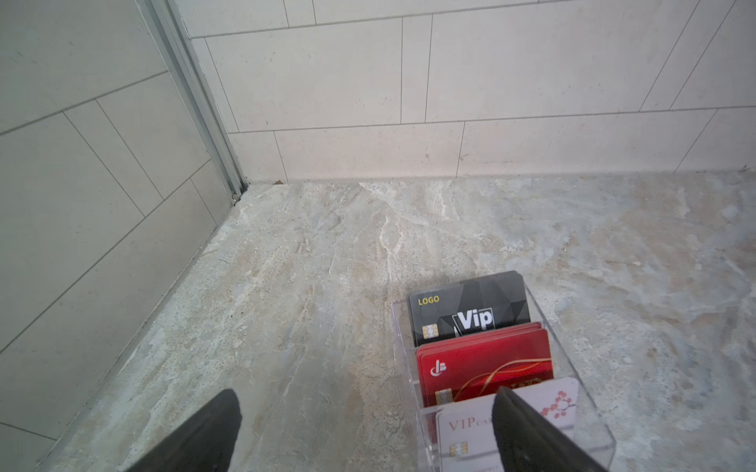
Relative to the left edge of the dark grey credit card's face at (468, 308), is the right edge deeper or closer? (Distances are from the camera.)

deeper

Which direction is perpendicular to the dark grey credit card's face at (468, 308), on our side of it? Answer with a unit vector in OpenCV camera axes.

x=0.10, y=-0.13, z=-0.99

